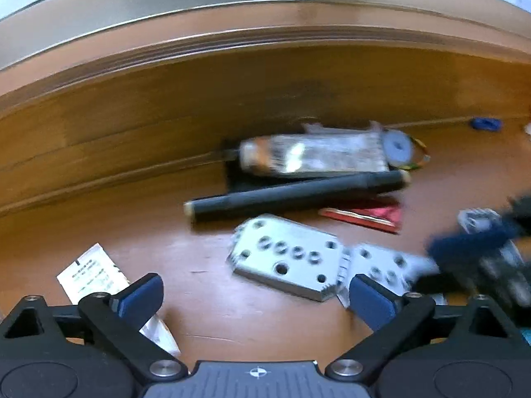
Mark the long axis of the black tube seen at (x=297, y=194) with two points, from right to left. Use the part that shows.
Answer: (x=409, y=175) and (x=185, y=214)
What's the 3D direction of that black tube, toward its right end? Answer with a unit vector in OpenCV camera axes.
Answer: [0.98, -0.17, 0.05]
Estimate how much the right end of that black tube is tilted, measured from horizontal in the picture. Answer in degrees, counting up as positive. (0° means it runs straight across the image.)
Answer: 10
